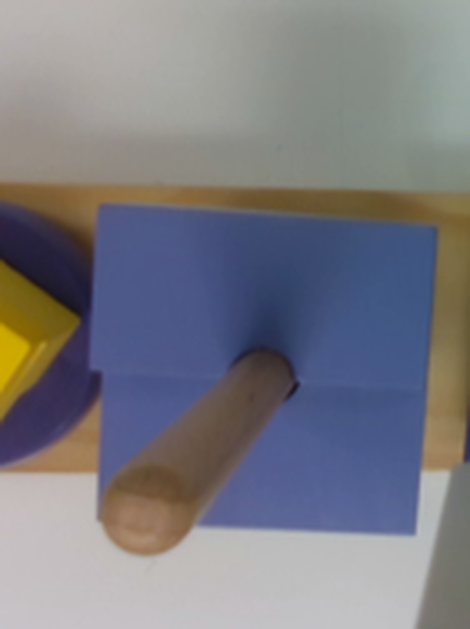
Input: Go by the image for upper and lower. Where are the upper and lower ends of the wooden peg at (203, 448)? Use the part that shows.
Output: (280, 356) and (120, 546)
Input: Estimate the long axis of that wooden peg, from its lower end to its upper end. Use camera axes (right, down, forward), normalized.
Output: x=0.21, y=-0.17, z=0.96
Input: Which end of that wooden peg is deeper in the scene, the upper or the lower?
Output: the upper end
